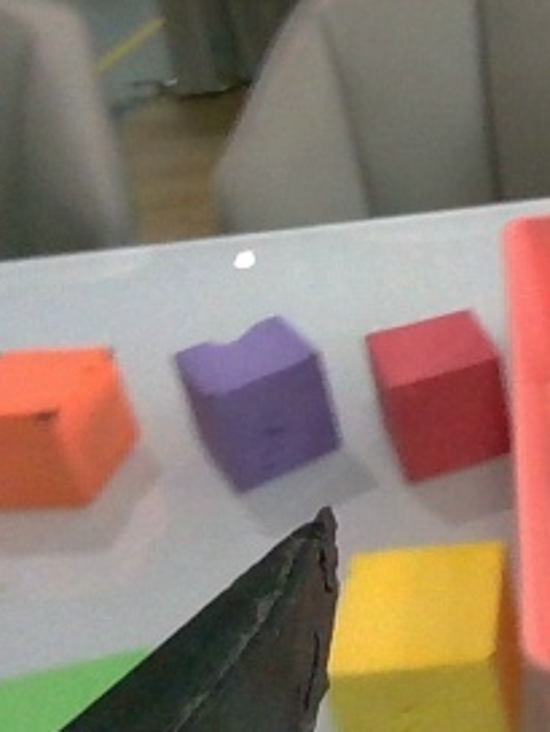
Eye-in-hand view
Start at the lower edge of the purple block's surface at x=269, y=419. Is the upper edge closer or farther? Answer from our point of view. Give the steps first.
Normal (right, down, forward): (0.37, 0.41, -0.83)
Result: closer
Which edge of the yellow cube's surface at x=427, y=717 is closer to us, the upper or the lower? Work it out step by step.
Normal (right, down, forward): (-0.25, 0.53, -0.81)
Result: upper
